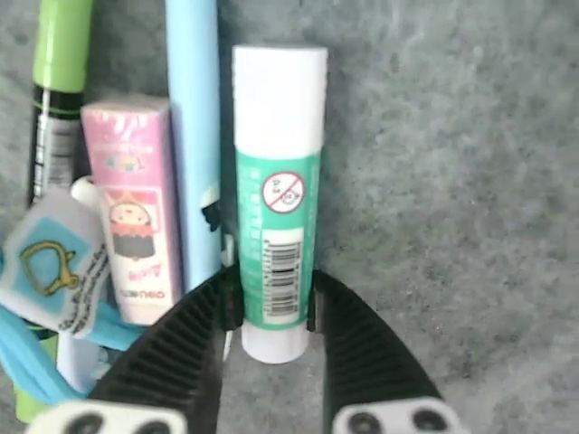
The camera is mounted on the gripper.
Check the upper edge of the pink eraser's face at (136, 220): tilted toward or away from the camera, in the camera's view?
Toward.
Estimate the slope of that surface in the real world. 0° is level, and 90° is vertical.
4°.
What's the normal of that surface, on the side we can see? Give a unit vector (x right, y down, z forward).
[0.00, 0.48, -0.88]
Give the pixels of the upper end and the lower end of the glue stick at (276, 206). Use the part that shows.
(276, 45) and (276, 363)
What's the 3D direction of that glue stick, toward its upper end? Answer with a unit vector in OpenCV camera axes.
[0.02, -0.88, -0.47]
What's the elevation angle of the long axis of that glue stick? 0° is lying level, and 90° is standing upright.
3°.
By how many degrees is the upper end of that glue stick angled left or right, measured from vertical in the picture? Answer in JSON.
{"direction": "none", "degrees": 0}
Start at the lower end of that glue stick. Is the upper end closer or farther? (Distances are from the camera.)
Closer.
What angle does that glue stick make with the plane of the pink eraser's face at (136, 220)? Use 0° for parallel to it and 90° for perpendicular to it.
0°.
